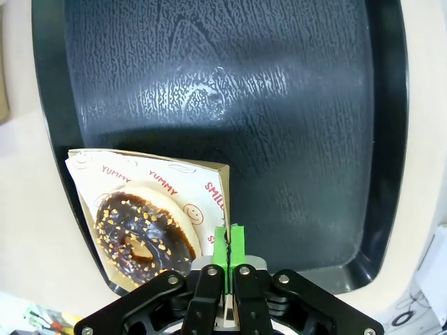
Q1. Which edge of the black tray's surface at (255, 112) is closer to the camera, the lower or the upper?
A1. the upper edge

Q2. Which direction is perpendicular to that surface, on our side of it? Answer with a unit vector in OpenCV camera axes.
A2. (-0.07, 0.36, -0.93)

